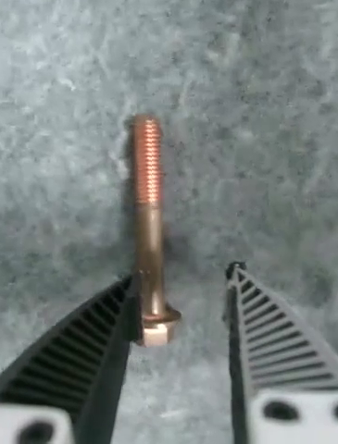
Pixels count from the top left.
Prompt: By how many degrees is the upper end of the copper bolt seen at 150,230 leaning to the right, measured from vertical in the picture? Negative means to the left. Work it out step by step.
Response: Ends: upper 145,115; lower 154,345
Result: -2

